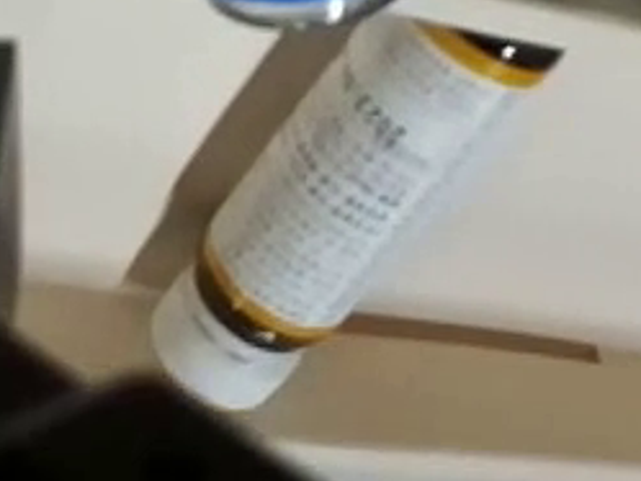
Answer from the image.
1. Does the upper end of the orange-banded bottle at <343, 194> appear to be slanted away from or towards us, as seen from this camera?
Towards.
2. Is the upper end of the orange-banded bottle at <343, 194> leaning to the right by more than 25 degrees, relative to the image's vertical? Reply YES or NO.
YES
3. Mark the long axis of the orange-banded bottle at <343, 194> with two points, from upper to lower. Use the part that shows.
<501, 2> and <182, 390>
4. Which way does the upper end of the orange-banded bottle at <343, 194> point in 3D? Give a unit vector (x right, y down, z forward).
(0.52, -0.62, -0.58)
